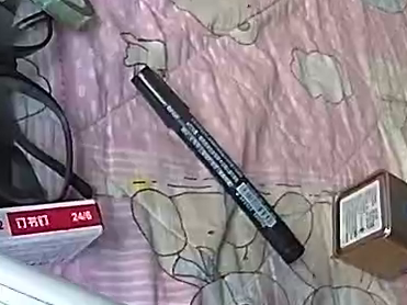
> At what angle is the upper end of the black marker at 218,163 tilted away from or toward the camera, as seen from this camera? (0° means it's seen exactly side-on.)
5° toward.
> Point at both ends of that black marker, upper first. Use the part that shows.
135,69 and 298,259
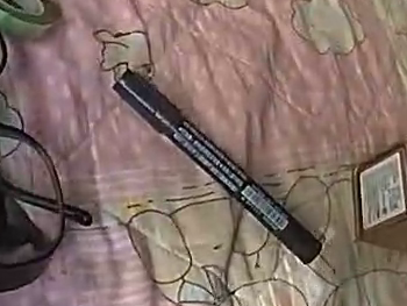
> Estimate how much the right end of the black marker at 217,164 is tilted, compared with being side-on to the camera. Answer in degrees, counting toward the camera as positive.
-9
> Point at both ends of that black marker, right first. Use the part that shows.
316,258 and 115,74
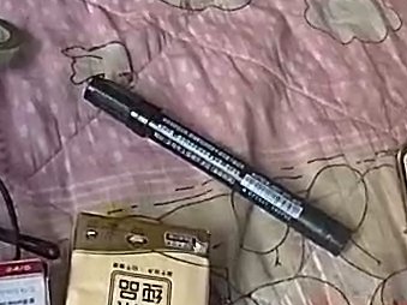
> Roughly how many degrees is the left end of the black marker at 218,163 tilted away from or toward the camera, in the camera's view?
7° away.
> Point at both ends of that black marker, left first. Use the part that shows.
86,84 and 348,246
